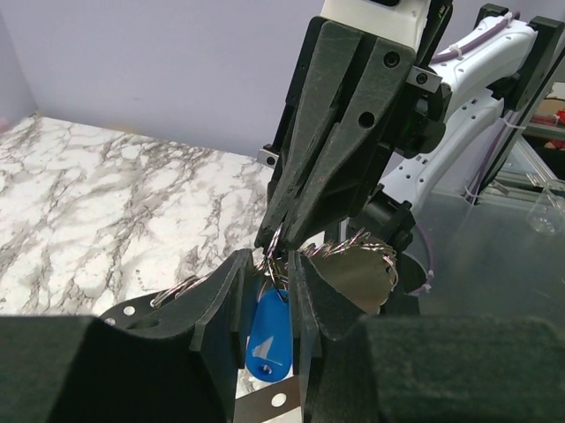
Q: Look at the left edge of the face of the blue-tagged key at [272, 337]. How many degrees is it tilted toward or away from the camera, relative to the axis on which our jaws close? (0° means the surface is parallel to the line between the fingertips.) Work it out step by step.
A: Normal (right, down, forward): (-0.13, -0.18, -0.97)
Line between the fingertips: (1.00, 0.00, -0.01)
Result: 7 degrees away
